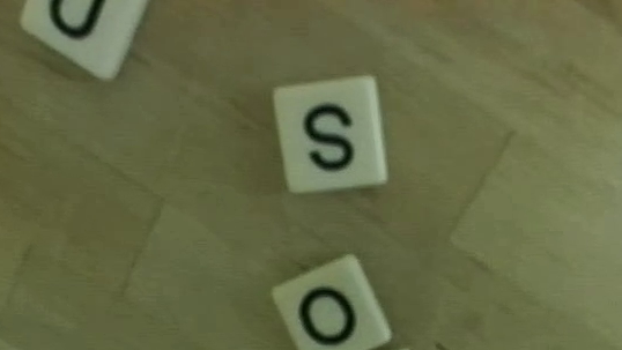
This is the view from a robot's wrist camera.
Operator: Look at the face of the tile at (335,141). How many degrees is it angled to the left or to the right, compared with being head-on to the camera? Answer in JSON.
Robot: {"direction": "left", "degrees": 13}
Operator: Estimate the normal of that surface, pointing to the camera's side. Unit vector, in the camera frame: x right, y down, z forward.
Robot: (-0.25, 0.10, -0.96)
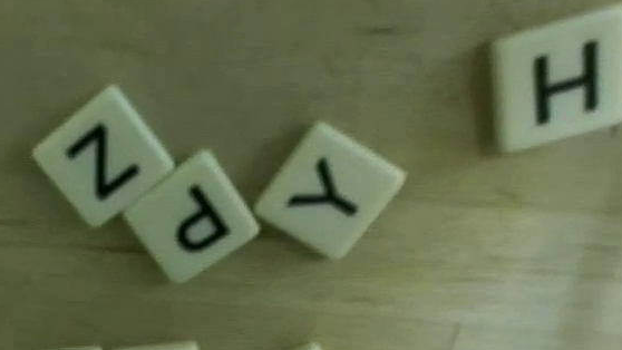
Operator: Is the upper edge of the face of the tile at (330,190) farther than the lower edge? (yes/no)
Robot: no
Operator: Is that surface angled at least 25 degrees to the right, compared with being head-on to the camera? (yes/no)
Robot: no
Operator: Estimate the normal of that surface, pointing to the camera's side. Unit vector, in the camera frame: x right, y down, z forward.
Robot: (0.20, 0.24, -0.95)
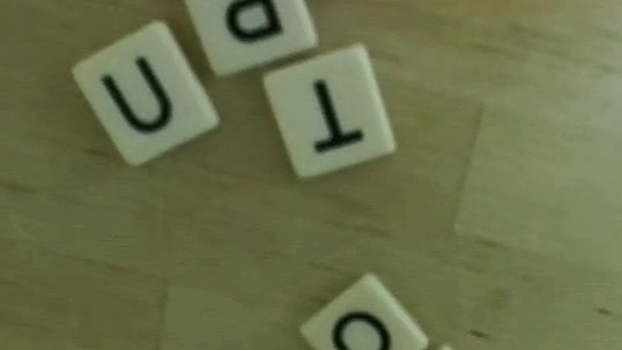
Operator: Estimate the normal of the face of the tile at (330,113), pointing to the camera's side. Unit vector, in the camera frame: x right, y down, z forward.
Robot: (-0.13, 0.11, -0.98)
